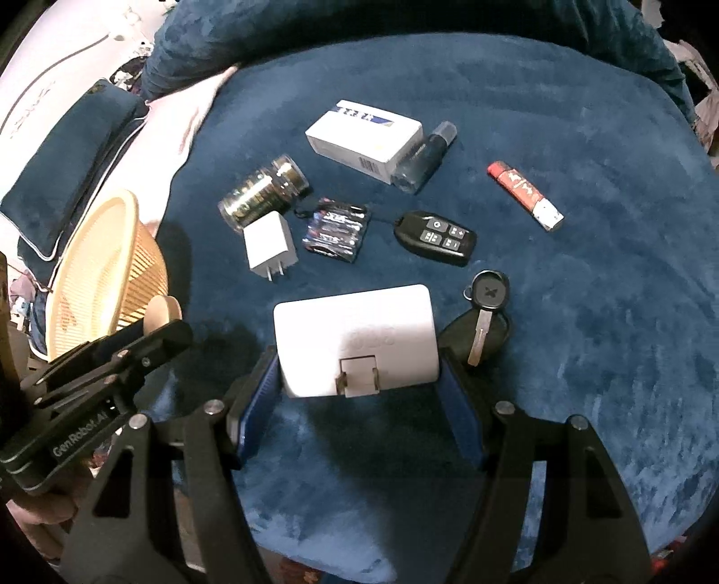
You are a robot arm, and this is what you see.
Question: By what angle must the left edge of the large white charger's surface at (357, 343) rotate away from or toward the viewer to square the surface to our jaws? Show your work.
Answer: Normal (right, down, forward): x=-0.06, y=-0.18, z=-0.98
Line between the fingertips: x=1.00, y=0.00, z=0.02
Result: turn it toward the viewer by 4 degrees

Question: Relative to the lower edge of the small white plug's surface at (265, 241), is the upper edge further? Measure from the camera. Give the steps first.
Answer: Normal (right, down, forward): x=-0.23, y=-0.25, z=-0.94
Result: yes

